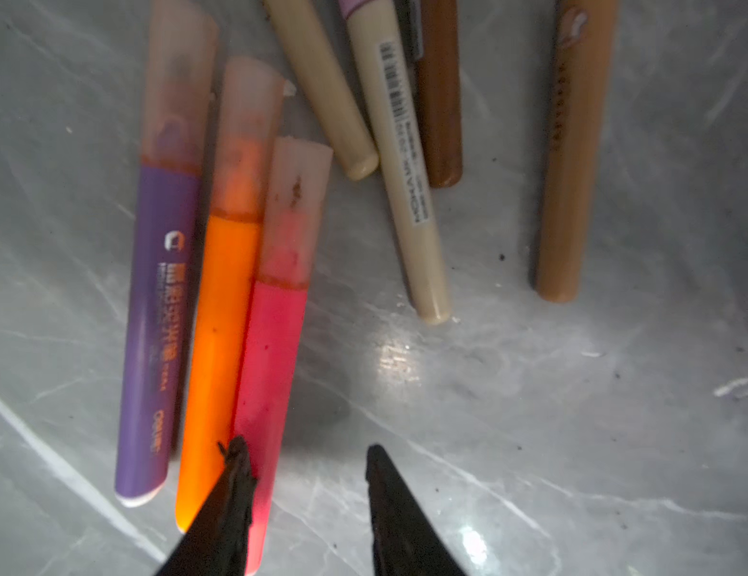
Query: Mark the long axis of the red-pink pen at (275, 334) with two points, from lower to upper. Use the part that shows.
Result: (249, 574) and (298, 139)
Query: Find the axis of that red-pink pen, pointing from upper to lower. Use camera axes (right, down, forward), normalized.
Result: x=-0.17, y=0.97, z=0.16
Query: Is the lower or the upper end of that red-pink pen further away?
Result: the lower end
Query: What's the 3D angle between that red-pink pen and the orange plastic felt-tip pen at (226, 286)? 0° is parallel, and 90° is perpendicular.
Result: 3 deg
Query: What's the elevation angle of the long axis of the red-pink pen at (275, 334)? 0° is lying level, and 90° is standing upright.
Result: 3 deg
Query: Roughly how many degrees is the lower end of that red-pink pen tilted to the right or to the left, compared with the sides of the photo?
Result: 6 deg to the left
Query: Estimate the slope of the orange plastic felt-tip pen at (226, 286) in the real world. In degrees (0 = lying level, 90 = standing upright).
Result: 3 deg
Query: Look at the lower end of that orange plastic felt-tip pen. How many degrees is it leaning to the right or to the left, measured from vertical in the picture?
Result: 8 deg to the left
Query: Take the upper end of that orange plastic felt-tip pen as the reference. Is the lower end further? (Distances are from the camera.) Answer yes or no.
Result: yes
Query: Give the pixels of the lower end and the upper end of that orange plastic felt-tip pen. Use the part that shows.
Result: (193, 531) and (258, 60)
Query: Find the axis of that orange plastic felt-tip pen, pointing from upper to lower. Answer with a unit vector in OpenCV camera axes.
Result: x=-0.22, y=0.96, z=0.15
